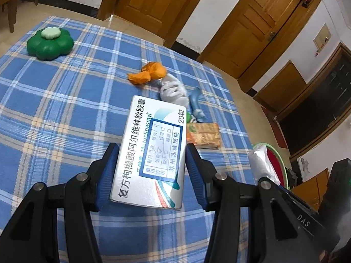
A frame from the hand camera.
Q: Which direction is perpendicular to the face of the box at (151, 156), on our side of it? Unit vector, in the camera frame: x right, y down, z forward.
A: x=0.30, y=-0.42, z=-0.86
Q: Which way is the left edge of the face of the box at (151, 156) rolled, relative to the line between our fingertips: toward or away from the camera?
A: Toward
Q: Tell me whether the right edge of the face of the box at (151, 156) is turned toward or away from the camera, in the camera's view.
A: Away
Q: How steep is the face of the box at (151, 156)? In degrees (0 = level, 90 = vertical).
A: 15°
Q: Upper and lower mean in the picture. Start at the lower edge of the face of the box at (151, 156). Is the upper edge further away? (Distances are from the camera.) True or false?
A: True
